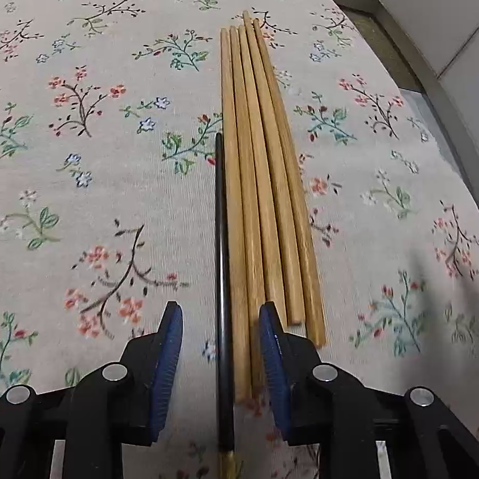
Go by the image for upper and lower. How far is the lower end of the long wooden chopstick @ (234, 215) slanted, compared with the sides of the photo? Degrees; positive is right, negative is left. 3
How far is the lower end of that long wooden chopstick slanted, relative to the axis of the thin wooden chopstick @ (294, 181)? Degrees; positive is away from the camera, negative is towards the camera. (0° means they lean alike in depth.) 0
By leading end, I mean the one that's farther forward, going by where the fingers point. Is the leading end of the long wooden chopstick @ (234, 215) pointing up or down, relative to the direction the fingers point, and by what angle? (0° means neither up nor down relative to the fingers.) up by 53°
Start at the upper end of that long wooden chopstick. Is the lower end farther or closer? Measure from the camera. closer
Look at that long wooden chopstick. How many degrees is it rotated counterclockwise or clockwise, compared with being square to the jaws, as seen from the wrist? counterclockwise by 3°
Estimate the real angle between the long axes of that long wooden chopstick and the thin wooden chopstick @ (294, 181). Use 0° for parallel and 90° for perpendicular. 2°
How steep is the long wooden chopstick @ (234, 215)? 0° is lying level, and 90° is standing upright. 2°
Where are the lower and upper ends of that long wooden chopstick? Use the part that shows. (243, 402) and (223, 28)
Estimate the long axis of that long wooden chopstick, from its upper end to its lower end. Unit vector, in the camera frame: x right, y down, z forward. (0.05, 0.94, -0.35)
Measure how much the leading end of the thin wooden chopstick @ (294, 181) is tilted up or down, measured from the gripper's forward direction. up by 53°
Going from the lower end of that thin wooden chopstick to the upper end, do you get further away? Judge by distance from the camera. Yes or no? yes
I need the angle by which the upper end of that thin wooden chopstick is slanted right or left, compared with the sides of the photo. left by 11°
